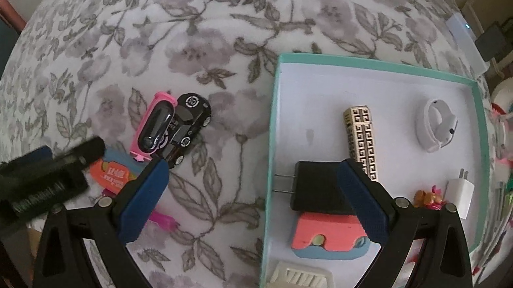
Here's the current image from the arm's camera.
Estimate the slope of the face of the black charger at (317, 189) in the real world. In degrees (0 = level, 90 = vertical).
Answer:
6°.
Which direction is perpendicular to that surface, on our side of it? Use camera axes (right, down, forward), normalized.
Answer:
x=-0.14, y=-0.13, z=-0.98
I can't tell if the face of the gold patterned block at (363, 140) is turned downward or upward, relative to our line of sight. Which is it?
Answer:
Up.
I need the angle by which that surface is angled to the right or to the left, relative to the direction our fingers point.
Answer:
Left by 7°.
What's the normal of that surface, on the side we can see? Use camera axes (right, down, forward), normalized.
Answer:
x=-0.07, y=-0.13, z=-0.99
